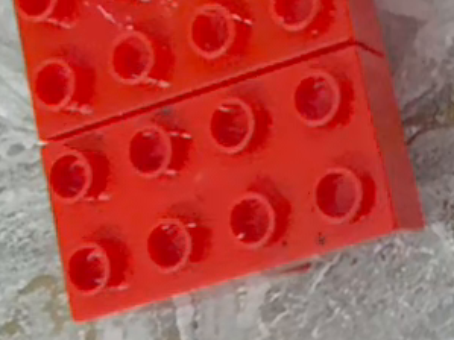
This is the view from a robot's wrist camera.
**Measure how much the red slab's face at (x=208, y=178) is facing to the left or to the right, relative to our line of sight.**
To the left by 27°

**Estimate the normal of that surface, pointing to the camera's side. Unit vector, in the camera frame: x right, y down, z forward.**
[-0.43, -0.06, -0.90]

